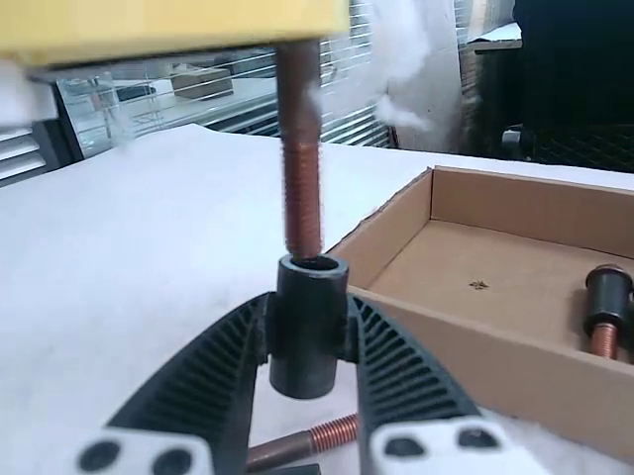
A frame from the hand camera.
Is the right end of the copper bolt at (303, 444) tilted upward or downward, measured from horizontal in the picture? Up
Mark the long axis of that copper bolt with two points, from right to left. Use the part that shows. (360, 427) and (245, 462)
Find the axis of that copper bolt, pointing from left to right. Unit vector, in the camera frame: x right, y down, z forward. (0.96, -0.17, 0.24)
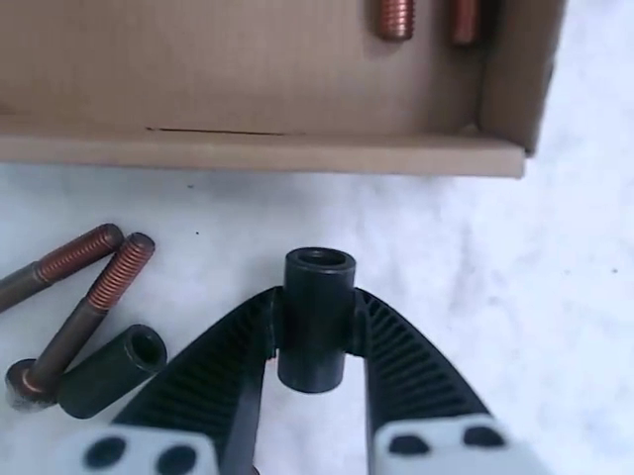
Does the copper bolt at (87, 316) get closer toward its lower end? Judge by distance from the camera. No
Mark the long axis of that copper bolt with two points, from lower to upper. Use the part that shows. (15, 408) and (149, 238)
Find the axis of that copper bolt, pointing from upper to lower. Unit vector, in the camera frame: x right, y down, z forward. (-0.65, 0.74, 0.19)
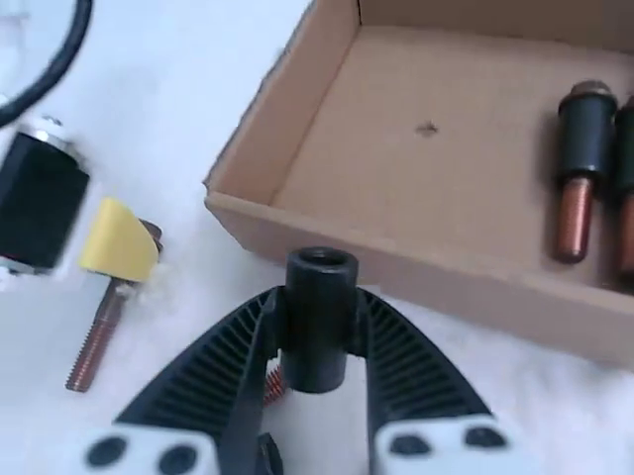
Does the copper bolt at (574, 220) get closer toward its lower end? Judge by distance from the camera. Yes
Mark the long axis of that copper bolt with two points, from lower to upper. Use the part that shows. (570, 263) and (578, 177)
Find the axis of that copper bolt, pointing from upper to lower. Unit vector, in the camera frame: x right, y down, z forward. (-0.26, 0.91, -0.32)
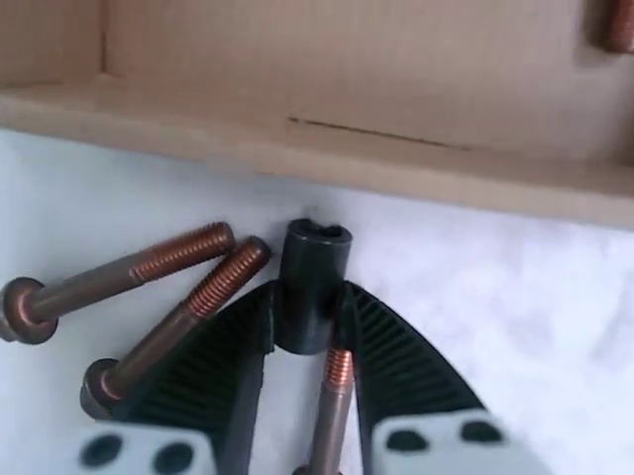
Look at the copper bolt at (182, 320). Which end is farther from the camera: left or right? Left
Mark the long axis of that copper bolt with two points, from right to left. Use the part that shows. (265, 244) and (84, 410)
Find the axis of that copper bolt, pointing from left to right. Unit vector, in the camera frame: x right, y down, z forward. (0.72, -0.65, -0.23)
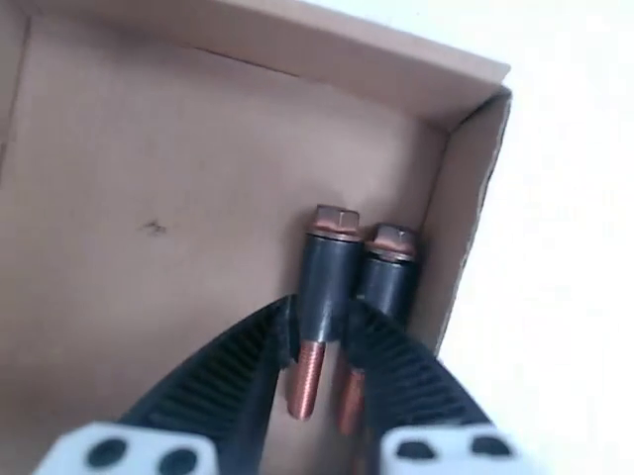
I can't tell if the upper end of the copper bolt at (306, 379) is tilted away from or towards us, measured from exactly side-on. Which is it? Towards
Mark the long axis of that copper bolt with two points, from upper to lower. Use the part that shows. (315, 341) and (298, 419)
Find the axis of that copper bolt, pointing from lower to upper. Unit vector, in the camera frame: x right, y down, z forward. (0.20, -0.96, -0.21)
